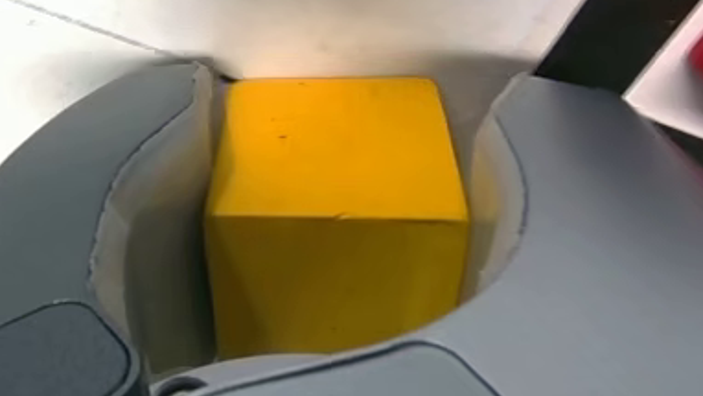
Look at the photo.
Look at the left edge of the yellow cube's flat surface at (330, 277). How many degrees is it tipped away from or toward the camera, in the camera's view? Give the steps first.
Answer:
Normal (right, down, forward): (0.03, 0.59, -0.80)
Result: 0°
